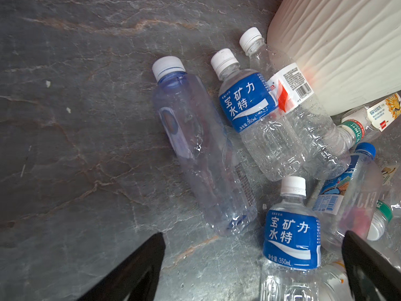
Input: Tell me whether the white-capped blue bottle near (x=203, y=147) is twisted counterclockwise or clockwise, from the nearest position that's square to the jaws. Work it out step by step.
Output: Ends: upper (x=164, y=56); lower (x=239, y=231)
Axis, lower to upper (right, down, forward): (-0.40, -0.90, 0.15)
Fingers: (0.23, -0.50, 0.84)
Result: CCW
